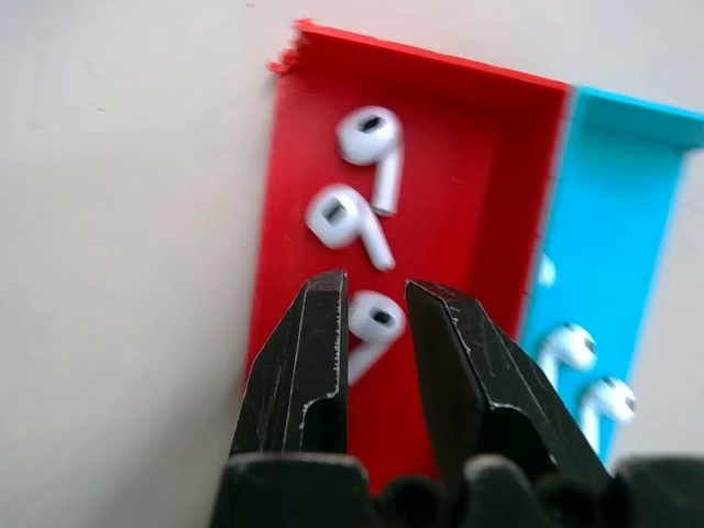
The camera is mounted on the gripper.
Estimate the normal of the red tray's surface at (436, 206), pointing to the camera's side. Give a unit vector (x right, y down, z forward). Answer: x=0.19, y=0.21, z=-0.96
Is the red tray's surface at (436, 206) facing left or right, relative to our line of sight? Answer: Right.
